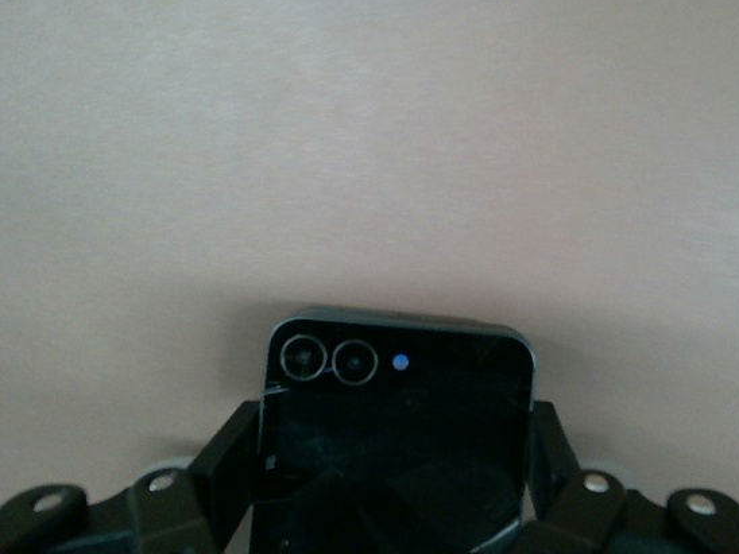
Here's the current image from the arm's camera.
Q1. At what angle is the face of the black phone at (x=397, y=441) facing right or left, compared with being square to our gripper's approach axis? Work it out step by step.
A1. Normal (right, down, forward): [-0.04, 0.06, -1.00]
Fingers: [0.11, -0.20, 0.97]
Result: right by 5°

